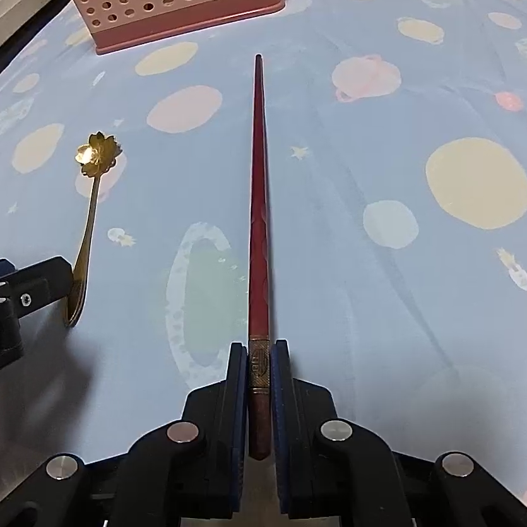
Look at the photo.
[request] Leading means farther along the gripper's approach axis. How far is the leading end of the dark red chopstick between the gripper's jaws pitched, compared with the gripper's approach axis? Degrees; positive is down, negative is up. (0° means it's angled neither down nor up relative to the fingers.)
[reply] -39
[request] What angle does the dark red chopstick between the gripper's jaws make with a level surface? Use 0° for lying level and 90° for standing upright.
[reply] 5 deg
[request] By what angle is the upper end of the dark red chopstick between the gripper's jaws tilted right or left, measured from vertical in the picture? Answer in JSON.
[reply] {"direction": "none", "degrees": 0}
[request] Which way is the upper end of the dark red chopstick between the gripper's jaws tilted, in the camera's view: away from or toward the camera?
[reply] away
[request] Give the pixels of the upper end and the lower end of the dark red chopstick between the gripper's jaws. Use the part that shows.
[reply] 258,55 and 259,459
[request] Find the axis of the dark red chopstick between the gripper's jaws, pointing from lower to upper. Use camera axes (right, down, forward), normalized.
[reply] x=-0.01, y=-0.81, z=0.58
